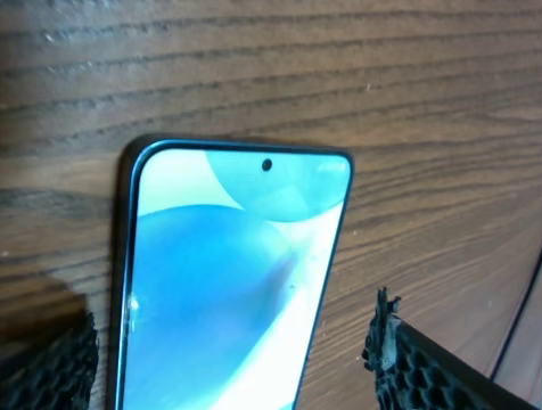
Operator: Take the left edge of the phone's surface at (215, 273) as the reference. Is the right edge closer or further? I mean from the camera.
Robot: Further.
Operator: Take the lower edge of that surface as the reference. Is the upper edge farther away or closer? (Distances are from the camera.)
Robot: Closer.
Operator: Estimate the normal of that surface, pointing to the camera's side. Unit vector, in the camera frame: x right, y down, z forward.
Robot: [0.61, 0.31, -0.73]
